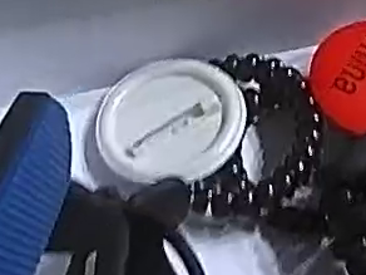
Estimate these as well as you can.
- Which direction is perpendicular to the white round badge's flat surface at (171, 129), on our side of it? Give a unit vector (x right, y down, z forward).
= [-0.24, -0.55, -0.80]
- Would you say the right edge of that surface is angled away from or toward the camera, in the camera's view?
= Toward.
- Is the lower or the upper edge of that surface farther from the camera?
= Upper.
